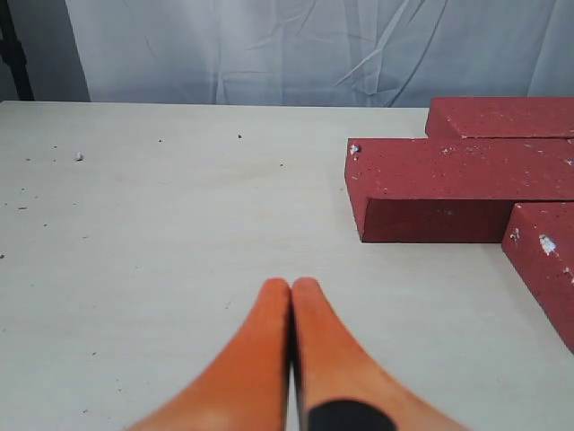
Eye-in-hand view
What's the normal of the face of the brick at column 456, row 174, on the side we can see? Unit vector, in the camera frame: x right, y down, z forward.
(0.01, -0.80, -0.60)
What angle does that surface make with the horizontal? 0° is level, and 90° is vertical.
0 degrees
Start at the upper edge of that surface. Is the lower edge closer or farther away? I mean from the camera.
closer
